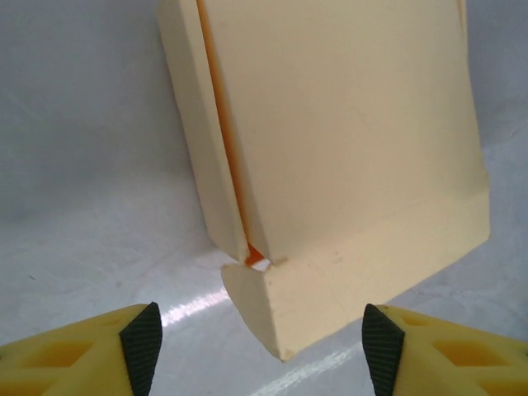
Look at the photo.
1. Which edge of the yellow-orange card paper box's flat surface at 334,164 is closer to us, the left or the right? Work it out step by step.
Normal (right, down, forward): [0.47, 0.04, -0.88]
Result: The left edge.
